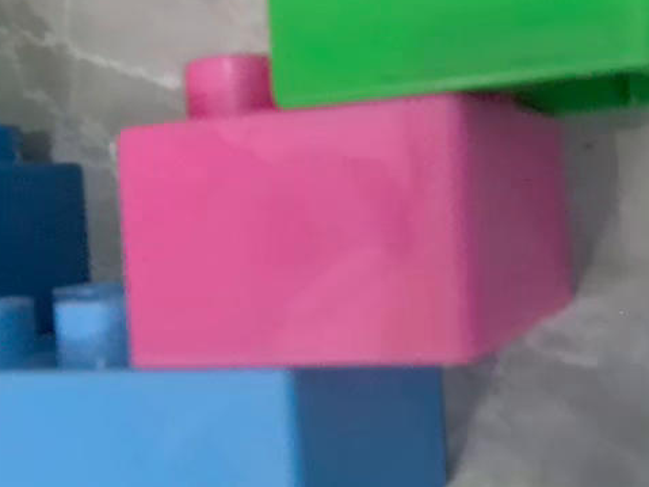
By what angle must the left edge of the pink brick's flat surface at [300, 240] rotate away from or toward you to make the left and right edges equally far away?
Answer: Turn it toward me by 30 degrees.
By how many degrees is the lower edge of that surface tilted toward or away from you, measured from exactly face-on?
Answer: Away from me by 5 degrees.
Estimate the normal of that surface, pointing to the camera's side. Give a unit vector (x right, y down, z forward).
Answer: (-0.47, 0.07, -0.88)
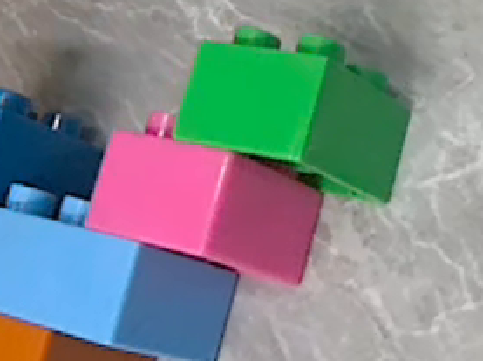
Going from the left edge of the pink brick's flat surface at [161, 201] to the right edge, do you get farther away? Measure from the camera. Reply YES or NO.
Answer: NO
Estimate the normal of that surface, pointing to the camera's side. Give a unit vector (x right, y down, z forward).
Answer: (-0.59, -0.24, -0.77)
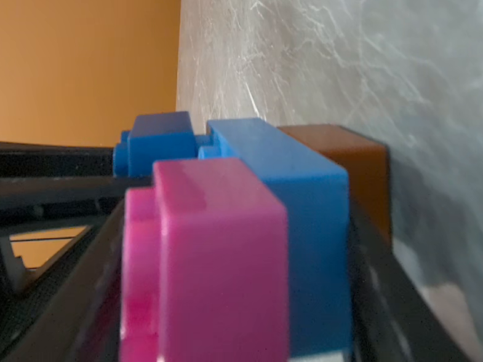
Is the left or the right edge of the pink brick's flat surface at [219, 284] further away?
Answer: The right edge.
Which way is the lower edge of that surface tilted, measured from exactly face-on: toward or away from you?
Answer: Away from me.
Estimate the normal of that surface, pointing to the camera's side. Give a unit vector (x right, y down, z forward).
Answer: (0.20, 0.34, -0.92)
